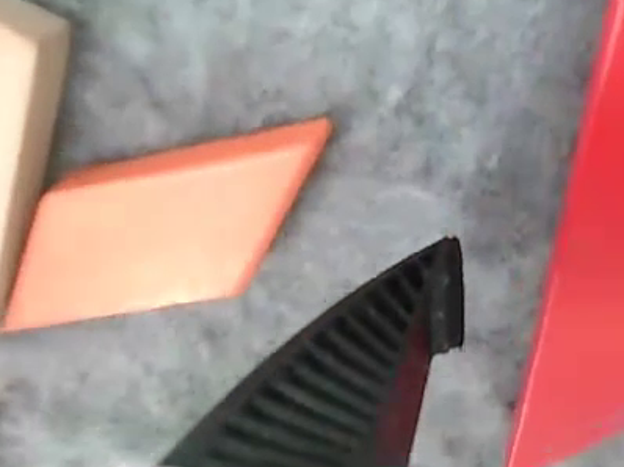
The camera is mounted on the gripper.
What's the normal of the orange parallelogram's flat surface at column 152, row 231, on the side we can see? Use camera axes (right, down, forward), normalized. (-0.29, 0.55, -0.79)
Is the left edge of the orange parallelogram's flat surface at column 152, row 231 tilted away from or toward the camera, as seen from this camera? away
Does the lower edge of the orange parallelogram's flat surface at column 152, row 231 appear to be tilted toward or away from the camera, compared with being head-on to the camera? away
